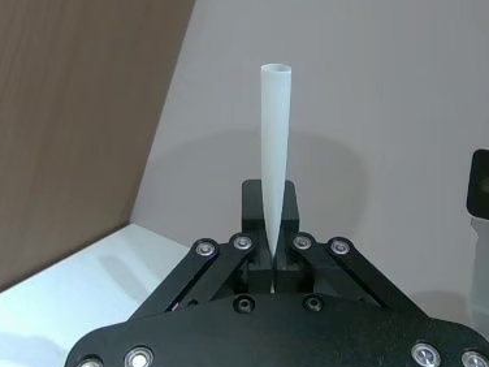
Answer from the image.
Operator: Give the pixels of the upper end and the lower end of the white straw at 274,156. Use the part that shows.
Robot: 277,64 and 272,253
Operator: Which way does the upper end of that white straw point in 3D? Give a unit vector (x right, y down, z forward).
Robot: x=0.01, y=-0.92, z=-0.39
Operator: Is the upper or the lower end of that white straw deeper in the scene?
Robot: Lower.
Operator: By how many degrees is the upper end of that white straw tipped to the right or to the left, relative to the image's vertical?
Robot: Right by 1 deg.
